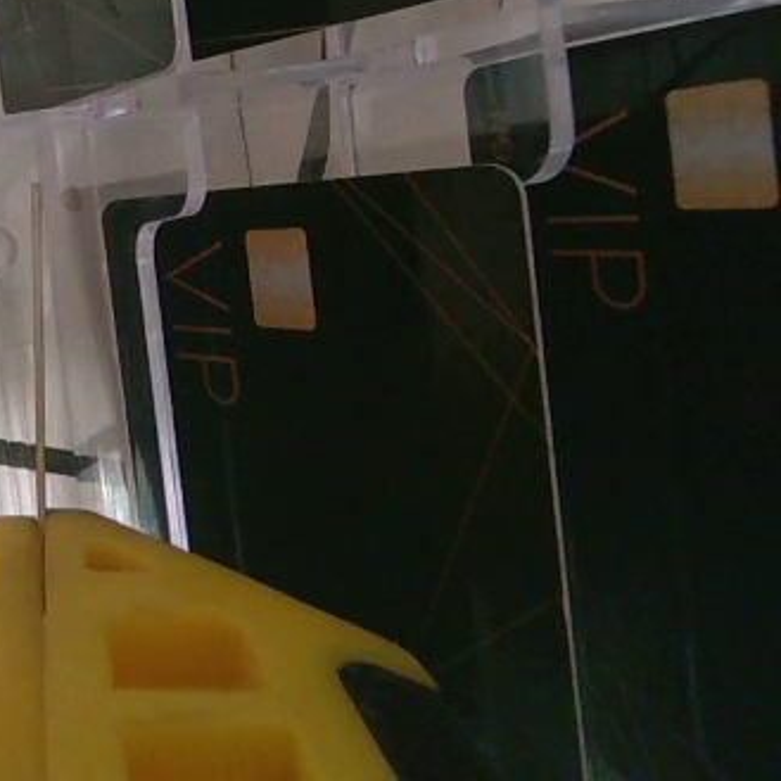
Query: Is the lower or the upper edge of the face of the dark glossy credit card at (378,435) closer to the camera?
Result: upper
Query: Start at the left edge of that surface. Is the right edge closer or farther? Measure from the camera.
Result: closer
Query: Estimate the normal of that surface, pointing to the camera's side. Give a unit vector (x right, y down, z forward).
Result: x=-0.54, y=0.25, z=-0.80
